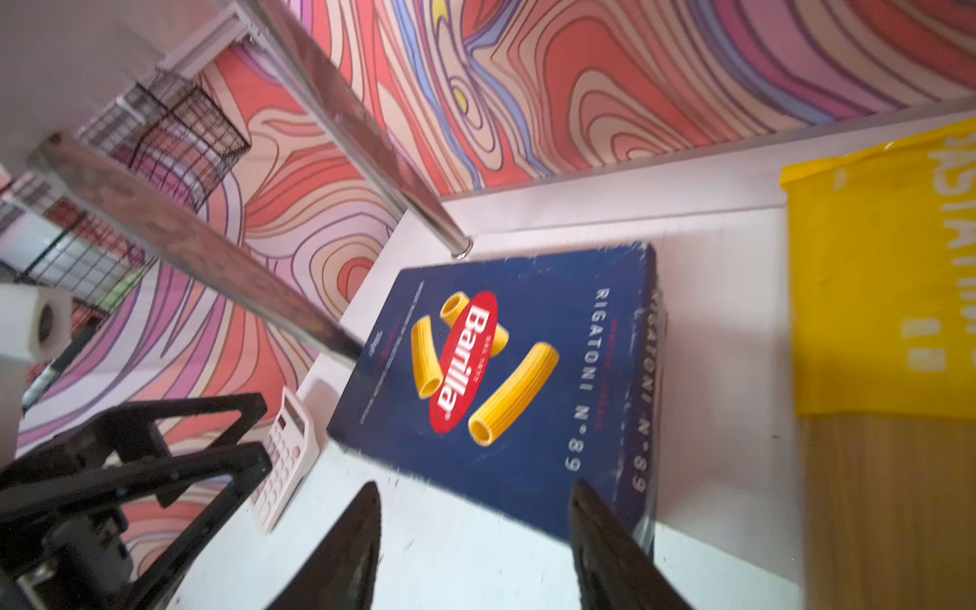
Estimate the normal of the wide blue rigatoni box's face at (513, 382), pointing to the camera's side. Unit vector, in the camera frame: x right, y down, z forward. [-0.48, -0.53, -0.70]
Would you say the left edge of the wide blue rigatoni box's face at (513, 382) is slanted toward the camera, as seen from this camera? No
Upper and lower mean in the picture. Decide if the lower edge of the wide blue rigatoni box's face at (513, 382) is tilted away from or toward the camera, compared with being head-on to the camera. Toward the camera
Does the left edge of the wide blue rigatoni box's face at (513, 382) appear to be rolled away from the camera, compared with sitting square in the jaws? Yes
